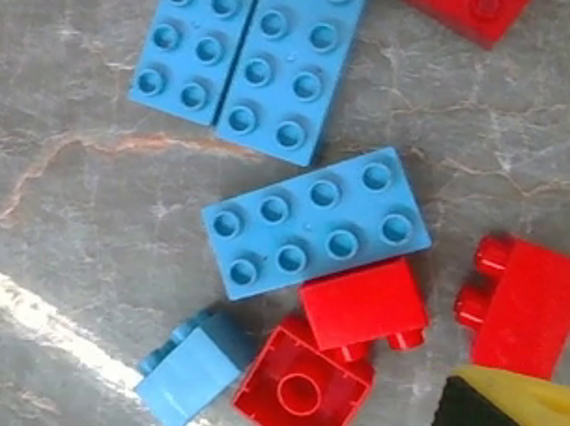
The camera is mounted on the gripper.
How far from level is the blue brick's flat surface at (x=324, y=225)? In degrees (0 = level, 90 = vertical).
0 deg
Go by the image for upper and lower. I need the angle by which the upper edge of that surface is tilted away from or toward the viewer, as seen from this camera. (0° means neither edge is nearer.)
Toward the viewer by 4 deg
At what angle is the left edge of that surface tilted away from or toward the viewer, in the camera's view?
Away from the viewer by 7 deg
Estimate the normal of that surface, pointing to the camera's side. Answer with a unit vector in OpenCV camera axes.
x=-0.17, y=0.05, z=-0.98
